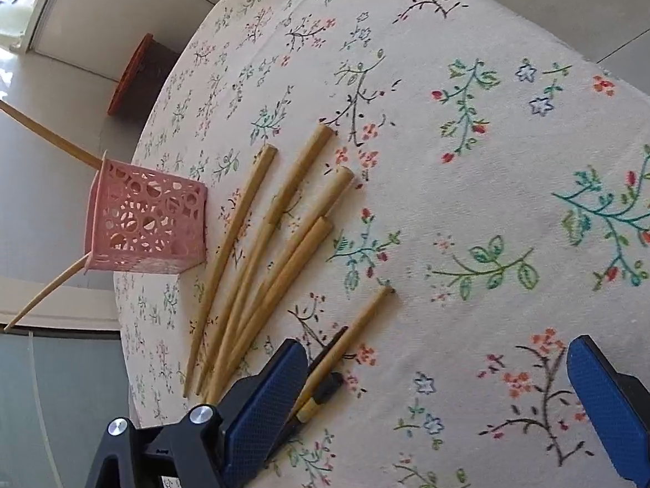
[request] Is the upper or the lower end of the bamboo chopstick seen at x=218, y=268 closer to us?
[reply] upper
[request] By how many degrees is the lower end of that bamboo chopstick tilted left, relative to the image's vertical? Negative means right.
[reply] 19
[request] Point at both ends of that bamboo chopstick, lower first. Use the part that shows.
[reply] x=184, y=396 and x=272, y=146
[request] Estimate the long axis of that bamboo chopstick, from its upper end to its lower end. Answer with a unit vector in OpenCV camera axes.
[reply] x=-0.46, y=0.84, z=0.30
